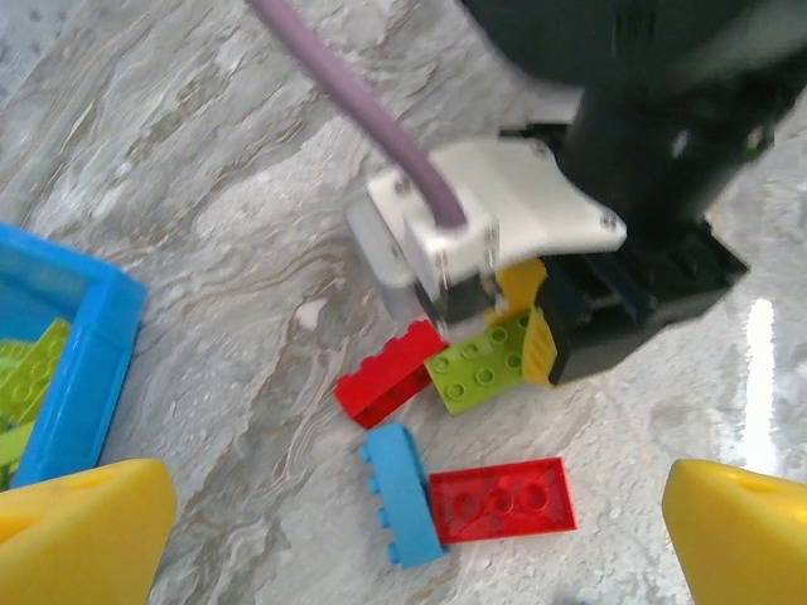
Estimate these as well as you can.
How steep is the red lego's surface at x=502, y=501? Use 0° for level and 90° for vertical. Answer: 2 degrees
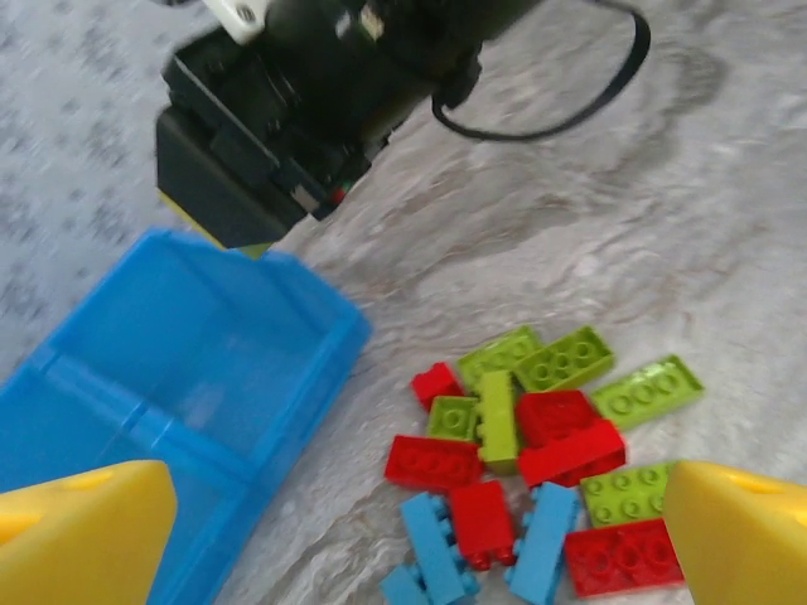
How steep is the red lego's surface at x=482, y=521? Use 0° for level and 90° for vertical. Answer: 2 degrees
